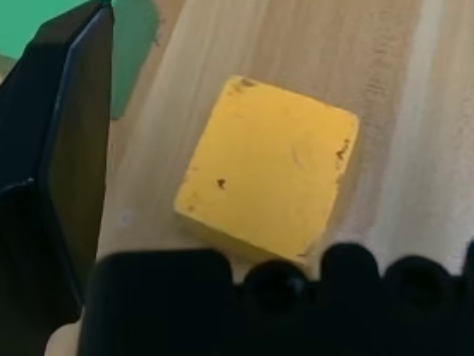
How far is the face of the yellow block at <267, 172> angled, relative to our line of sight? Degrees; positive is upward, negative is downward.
16
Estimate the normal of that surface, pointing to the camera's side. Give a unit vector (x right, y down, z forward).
x=-0.15, y=-0.26, z=-0.95
